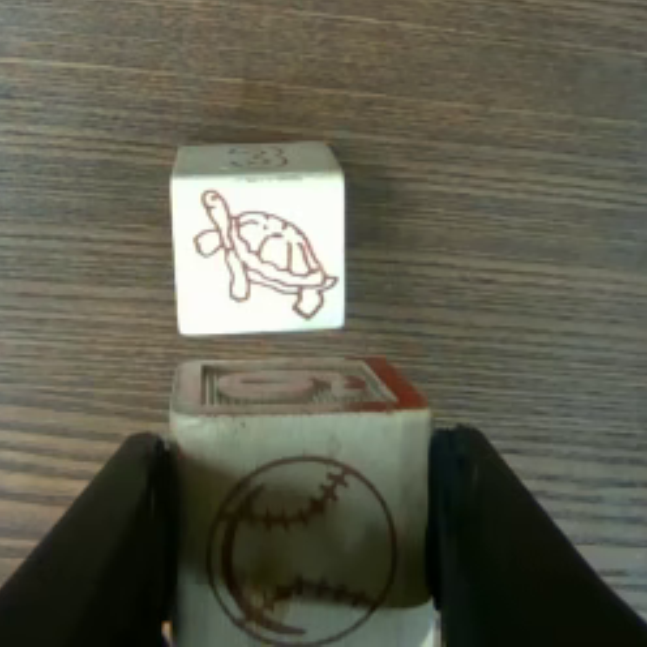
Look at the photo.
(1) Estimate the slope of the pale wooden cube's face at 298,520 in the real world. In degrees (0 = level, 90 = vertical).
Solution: 13 degrees
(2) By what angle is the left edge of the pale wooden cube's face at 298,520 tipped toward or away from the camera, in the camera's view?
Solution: toward by 3 degrees
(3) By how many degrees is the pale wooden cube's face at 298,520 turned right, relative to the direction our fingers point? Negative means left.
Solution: 3
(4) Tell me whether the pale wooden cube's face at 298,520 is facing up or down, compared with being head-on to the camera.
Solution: down
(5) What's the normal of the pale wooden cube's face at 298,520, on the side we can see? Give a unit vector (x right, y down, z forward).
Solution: (0.07, 0.17, -0.98)
